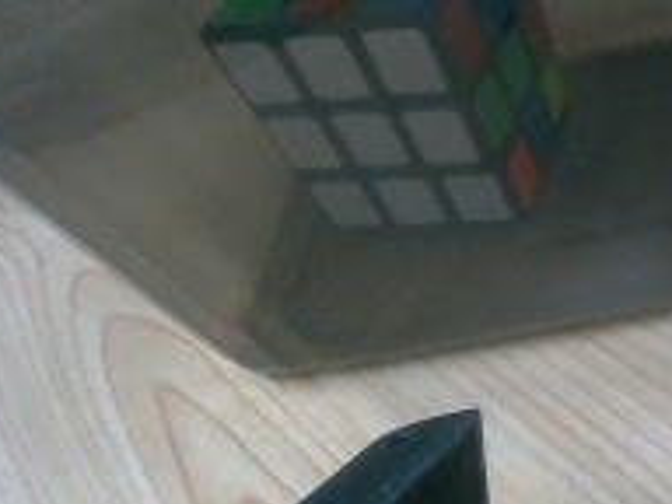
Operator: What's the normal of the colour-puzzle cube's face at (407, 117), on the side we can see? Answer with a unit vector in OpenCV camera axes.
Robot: [-0.16, 0.71, -0.69]
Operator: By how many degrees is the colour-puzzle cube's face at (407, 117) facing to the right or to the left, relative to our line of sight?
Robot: 9 degrees left.
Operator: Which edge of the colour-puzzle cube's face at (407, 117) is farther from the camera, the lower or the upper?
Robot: Lower.
